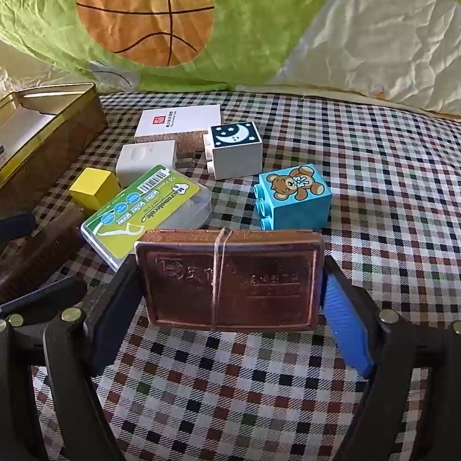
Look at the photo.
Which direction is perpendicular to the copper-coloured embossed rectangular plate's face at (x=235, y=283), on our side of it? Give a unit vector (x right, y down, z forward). (-0.10, 0.26, -0.96)
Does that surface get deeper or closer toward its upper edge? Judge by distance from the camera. closer
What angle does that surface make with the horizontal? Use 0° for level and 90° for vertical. 51°
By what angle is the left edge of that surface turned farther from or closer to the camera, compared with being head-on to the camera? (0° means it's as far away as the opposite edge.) 5° farther from the camera
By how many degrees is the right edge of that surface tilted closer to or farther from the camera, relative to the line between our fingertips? 6° closer to the camera
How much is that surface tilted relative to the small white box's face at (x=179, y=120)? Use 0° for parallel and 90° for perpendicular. 45°
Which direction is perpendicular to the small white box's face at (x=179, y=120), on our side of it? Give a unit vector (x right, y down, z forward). (-0.05, -0.49, -0.87)
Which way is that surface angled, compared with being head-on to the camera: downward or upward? upward
